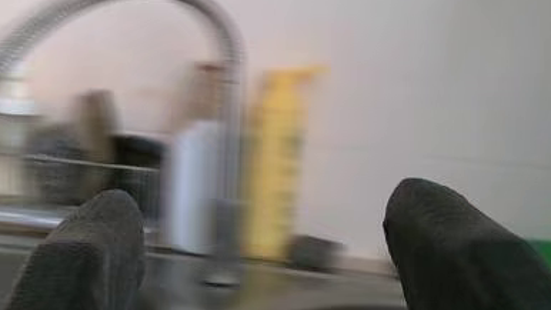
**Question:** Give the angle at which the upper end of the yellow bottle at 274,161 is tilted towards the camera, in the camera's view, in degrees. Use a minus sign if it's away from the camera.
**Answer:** 4

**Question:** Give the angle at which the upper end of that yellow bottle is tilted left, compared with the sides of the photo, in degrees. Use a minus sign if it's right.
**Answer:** -6

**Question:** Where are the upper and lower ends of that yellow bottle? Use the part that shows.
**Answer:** 284,62 and 264,259

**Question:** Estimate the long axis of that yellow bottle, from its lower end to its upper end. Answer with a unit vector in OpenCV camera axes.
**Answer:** (0.10, -0.99, -0.06)

